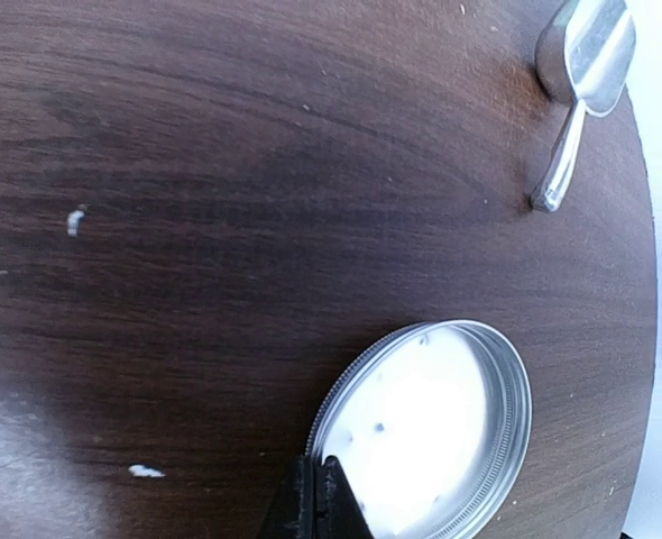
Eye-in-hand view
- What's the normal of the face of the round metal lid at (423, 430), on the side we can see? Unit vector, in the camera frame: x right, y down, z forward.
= x=0.44, y=-0.03, z=-0.90
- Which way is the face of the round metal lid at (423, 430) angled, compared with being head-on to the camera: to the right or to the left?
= right
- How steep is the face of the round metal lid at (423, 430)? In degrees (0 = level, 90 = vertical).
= 3°
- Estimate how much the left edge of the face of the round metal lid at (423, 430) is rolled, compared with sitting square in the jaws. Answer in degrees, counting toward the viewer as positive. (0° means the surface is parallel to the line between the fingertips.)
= 23
